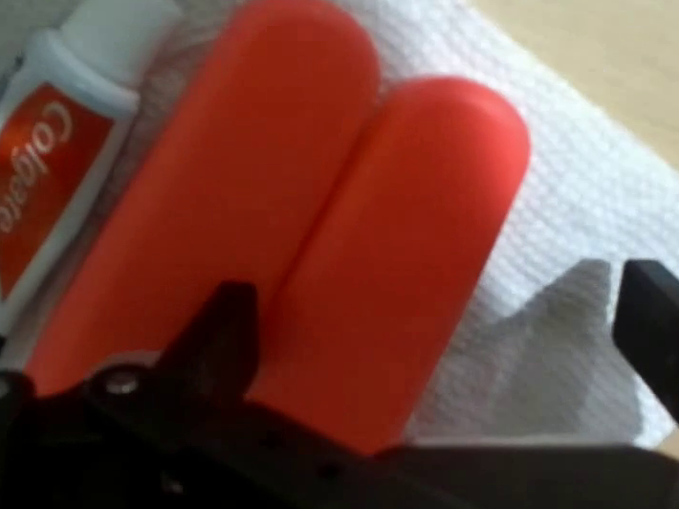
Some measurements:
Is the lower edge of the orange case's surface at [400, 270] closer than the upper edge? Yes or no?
no
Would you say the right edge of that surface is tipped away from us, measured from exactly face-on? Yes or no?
yes
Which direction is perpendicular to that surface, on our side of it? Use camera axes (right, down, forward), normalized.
(0.12, 0.23, -0.97)
